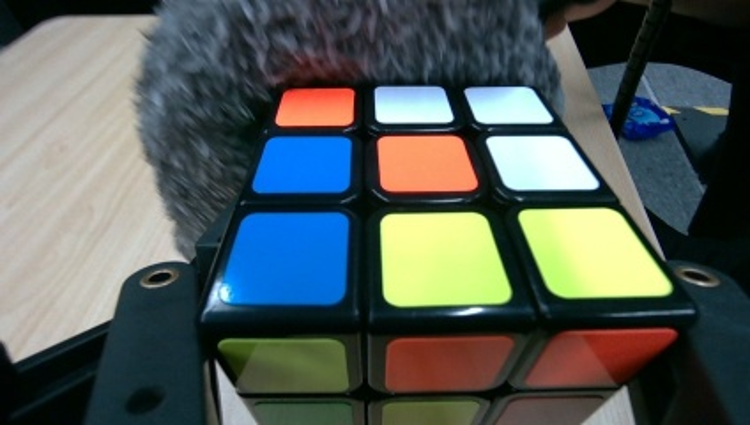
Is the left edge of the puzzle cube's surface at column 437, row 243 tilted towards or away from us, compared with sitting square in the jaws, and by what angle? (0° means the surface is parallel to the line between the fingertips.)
1° away from us
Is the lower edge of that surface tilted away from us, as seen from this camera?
no
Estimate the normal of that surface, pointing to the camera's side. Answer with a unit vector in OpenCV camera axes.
(-0.01, -0.66, -0.75)
